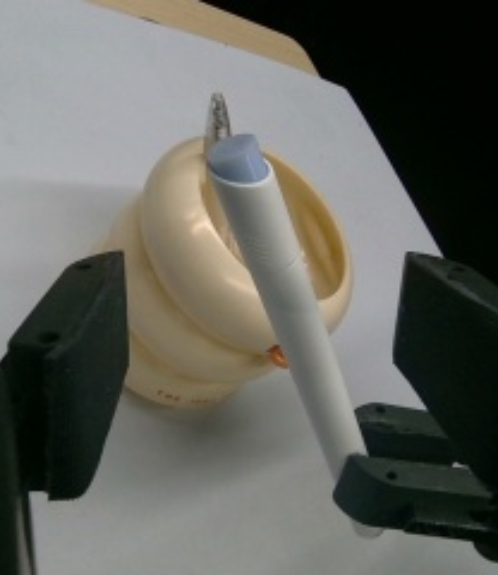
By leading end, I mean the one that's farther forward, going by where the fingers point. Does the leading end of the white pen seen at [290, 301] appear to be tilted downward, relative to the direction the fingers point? yes
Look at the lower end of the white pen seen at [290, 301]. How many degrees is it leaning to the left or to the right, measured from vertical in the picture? 21 degrees right
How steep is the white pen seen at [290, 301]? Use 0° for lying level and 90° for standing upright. 31 degrees
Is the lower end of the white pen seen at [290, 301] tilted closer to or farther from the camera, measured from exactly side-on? farther
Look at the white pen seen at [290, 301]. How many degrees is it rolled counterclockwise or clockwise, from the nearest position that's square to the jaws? 21 degrees CCW
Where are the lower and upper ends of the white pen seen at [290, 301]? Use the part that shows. [356, 478] and [226, 132]
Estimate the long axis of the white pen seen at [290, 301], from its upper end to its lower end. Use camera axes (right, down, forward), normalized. x=0.33, y=0.78, z=0.54
